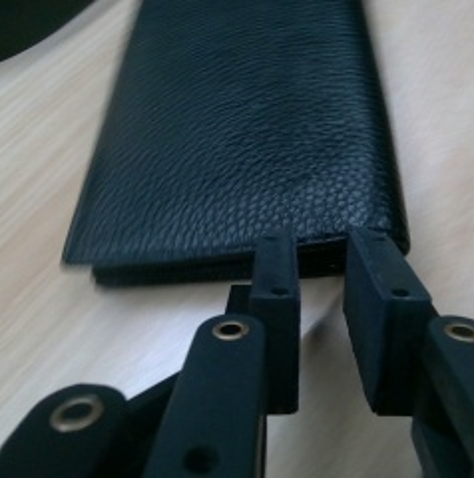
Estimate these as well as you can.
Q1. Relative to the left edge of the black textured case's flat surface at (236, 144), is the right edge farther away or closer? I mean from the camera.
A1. Closer.

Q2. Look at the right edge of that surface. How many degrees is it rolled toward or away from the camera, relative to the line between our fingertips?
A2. 11° toward.

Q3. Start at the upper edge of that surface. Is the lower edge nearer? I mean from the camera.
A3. Yes.

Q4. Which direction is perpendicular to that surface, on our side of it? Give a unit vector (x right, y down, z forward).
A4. [-0.27, -0.48, -0.83]

